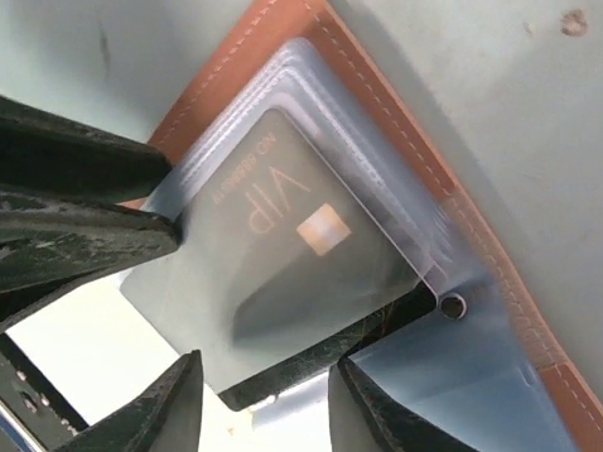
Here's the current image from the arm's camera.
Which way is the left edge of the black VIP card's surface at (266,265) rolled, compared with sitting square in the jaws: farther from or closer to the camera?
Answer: farther
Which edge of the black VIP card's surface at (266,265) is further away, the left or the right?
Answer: the left edge
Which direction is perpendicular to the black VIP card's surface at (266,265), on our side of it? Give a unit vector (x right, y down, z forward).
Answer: x=-0.43, y=0.35, z=-0.83
